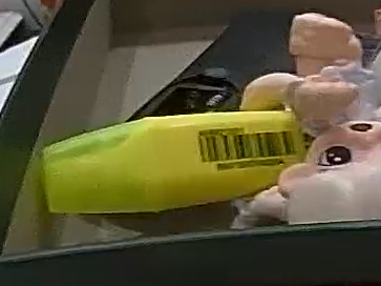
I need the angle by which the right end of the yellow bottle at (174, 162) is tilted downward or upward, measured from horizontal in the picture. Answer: 8° up
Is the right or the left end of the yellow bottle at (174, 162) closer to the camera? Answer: left
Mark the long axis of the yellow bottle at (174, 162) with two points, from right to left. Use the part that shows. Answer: (306, 146) and (43, 185)
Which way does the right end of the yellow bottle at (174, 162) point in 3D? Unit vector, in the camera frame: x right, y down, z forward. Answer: x=0.97, y=-0.10, z=0.23
